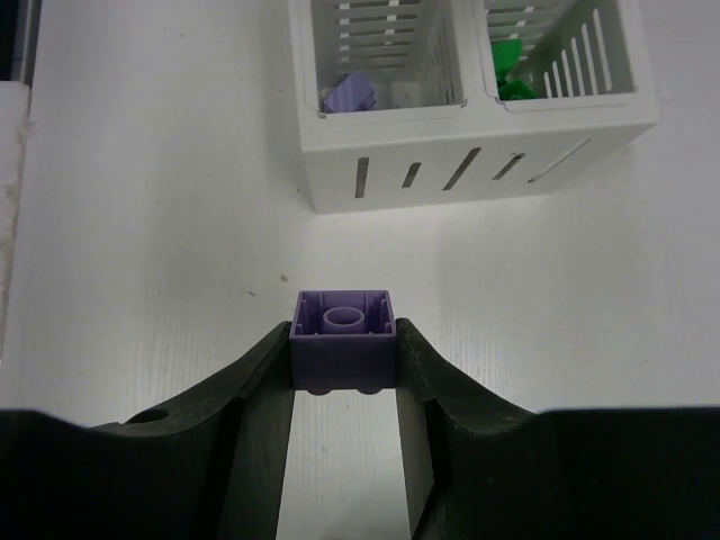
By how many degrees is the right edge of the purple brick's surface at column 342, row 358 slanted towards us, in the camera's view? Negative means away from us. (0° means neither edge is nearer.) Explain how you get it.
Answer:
Normal (right, down, forward): x=0.03, y=0.37, z=-0.93
Result: 0
